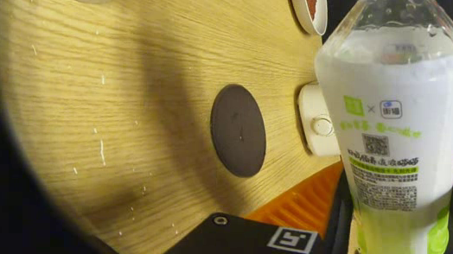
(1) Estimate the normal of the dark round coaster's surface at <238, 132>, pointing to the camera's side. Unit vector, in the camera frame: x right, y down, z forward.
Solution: x=0.79, y=-0.11, z=-0.60
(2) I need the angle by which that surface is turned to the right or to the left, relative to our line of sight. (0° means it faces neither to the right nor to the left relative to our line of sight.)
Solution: Right by 55°
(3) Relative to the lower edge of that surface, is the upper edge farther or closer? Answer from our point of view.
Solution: Farther
